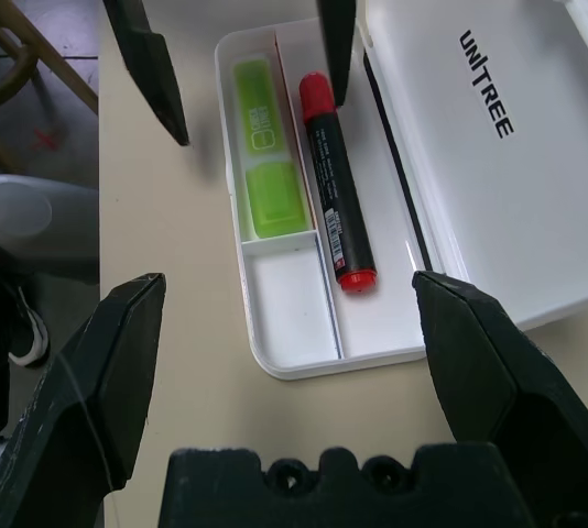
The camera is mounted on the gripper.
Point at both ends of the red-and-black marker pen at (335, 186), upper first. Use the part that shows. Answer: (310, 73) and (359, 292)
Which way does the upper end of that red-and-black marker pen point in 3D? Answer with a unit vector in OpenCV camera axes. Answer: [-0.15, -0.92, 0.36]
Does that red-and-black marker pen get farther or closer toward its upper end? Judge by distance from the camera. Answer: farther
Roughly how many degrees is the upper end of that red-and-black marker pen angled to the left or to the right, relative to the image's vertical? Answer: 12° left
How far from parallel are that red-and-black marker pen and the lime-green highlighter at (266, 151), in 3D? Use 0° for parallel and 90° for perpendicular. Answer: 2°
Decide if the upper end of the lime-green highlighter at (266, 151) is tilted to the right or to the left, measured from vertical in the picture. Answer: left
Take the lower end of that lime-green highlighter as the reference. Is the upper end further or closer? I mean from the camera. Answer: further
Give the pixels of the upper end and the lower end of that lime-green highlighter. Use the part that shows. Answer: (249, 60) and (282, 234)
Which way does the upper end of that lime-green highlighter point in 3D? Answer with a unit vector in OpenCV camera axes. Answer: [-0.18, -0.92, 0.34]
